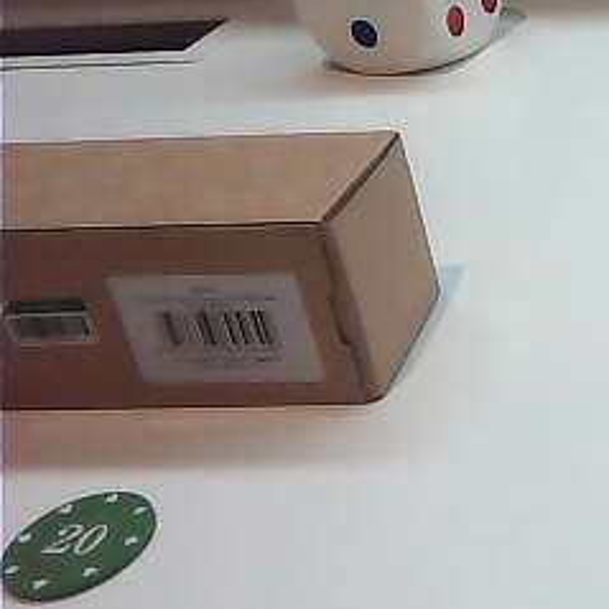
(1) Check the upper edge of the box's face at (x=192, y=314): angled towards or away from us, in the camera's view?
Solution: towards us
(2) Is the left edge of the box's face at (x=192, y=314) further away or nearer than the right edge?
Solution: further away
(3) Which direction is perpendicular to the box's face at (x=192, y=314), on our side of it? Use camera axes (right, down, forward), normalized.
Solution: x=-0.39, y=0.53, z=-0.75
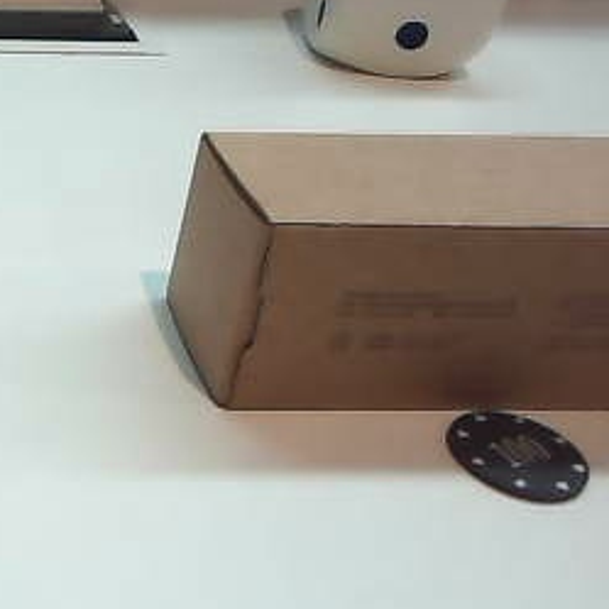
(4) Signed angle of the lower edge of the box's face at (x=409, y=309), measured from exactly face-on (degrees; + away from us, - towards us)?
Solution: 36
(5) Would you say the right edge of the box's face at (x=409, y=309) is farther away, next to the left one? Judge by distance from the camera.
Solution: yes
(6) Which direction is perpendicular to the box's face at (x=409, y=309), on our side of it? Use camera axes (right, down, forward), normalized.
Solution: x=0.36, y=0.53, z=-0.76
